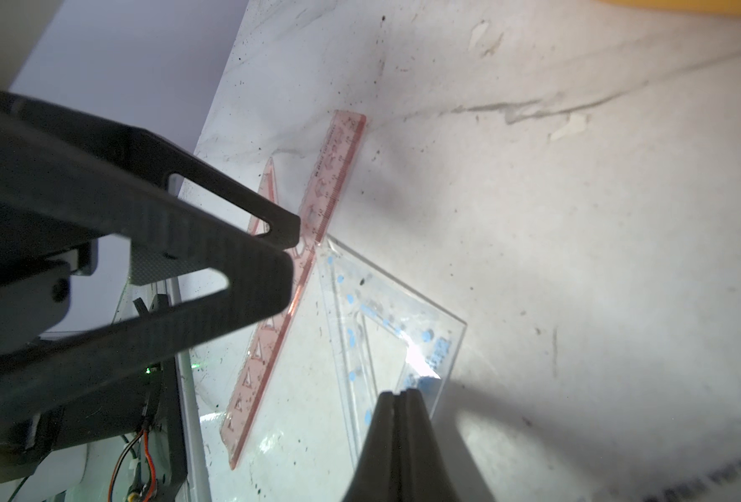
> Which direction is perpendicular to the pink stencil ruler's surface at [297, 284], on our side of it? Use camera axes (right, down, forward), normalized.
[-0.69, -0.17, -0.70]
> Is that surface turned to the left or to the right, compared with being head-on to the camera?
left
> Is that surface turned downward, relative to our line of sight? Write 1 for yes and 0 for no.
0
